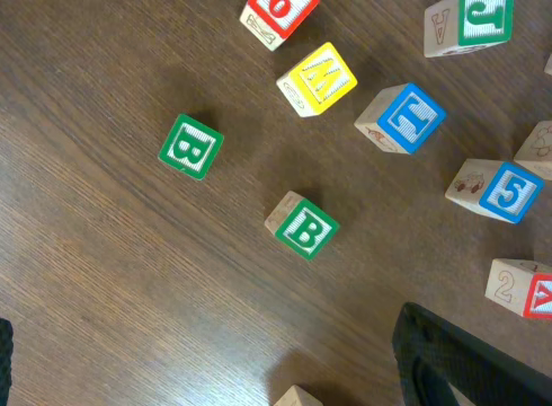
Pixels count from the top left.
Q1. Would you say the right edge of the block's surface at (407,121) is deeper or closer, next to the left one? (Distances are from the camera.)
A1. deeper

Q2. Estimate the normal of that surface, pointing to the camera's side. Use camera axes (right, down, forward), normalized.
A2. (0.23, 0.16, -0.96)

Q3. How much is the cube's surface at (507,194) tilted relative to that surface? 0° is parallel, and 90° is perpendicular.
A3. 1 deg

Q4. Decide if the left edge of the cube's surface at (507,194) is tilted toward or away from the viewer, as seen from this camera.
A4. toward

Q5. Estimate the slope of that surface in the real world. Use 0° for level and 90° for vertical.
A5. 1 deg

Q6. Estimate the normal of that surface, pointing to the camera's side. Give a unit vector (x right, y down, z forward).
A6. (0.22, 0.17, -0.96)

